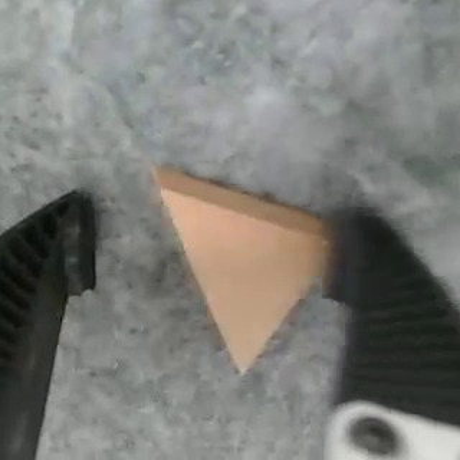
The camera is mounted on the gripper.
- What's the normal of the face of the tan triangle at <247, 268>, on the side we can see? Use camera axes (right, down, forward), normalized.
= x=0.25, y=0.60, z=-0.76
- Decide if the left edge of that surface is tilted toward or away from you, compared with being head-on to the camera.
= Toward.
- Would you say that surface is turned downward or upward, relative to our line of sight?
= Down.
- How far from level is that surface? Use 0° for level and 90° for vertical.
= 1 deg.
